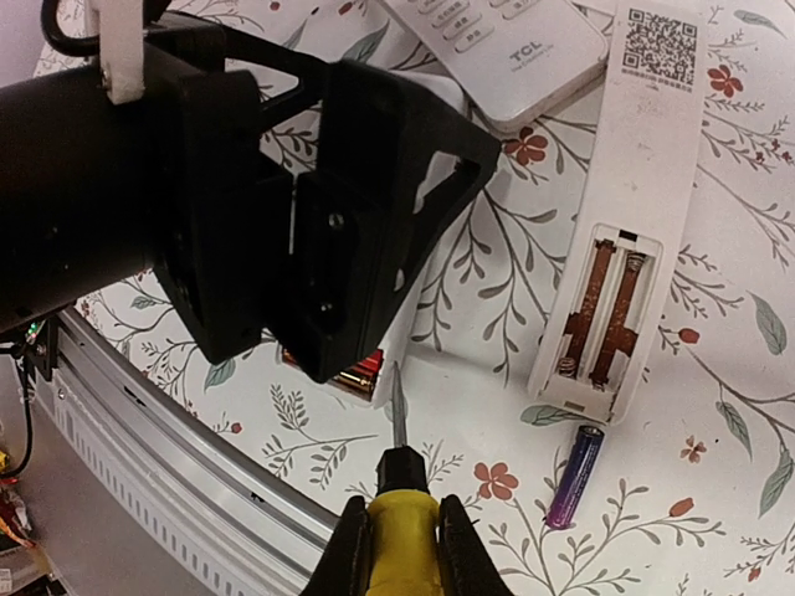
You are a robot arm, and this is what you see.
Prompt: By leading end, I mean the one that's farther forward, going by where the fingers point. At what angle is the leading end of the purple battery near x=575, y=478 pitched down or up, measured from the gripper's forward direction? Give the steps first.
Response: Ends: upper x=594, y=426; lower x=553, y=528
Axis, lower to upper (right, down, forward): [0.18, -0.97, -0.15]
Fingers: [0.00, -0.43, 0.90]
Result: 73° up

